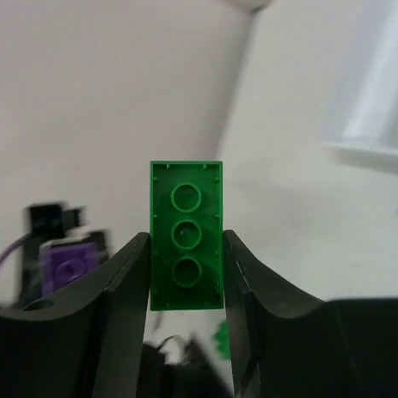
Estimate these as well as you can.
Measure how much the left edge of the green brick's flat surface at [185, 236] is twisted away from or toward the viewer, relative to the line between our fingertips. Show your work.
Normal (right, down, forward): (0.03, -0.11, -0.99)
Line between the fingertips: (1.00, -0.01, -0.01)
Result: 2° toward
